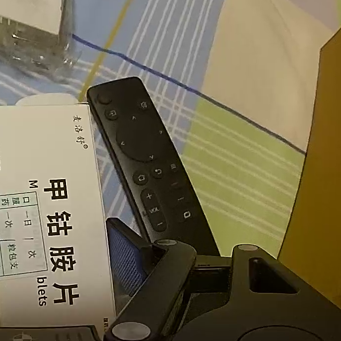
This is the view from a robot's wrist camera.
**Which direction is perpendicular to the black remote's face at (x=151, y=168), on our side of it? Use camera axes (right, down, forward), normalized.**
[0.35, -0.33, -0.88]

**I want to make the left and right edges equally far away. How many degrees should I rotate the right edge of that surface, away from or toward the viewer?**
Turn it 19 degrees toward the viewer.

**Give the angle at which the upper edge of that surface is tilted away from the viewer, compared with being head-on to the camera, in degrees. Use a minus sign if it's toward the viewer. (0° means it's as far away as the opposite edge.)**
21

